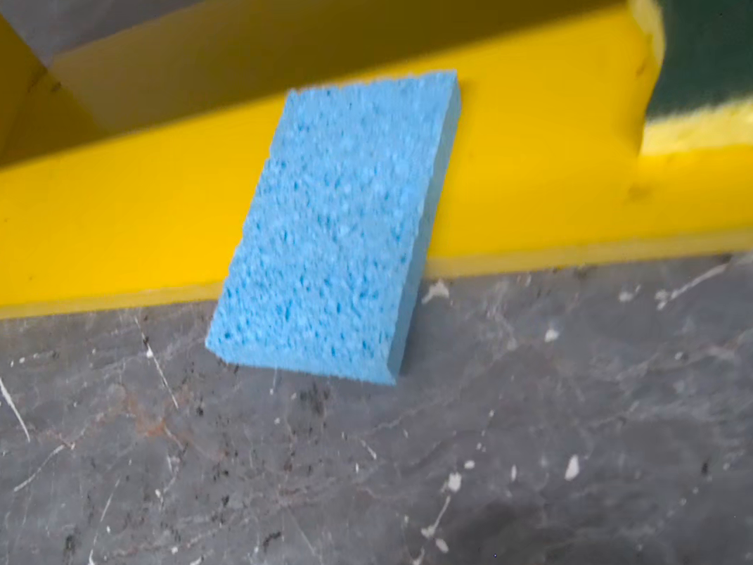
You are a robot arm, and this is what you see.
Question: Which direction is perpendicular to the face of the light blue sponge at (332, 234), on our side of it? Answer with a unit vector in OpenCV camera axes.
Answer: (-0.26, -0.56, -0.79)

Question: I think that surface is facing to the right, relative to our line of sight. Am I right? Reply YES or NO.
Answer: NO

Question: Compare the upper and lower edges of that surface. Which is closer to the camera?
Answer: Lower

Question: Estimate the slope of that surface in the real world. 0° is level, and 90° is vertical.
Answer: 1 deg

